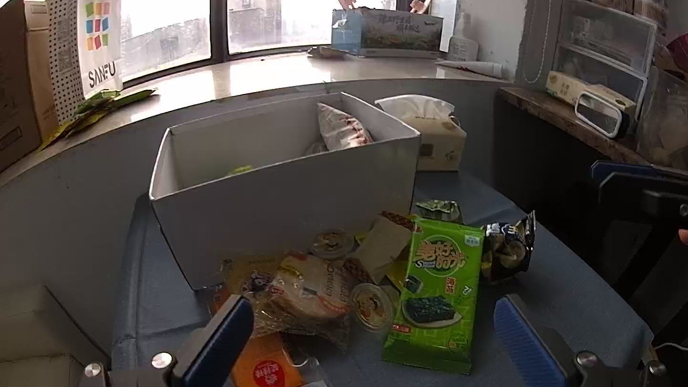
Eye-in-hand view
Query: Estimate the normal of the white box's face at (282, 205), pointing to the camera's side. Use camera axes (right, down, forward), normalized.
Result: (0.45, 0.48, -0.75)
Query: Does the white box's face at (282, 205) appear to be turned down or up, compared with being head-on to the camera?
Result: Down.
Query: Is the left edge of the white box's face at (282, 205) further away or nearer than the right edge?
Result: Nearer.
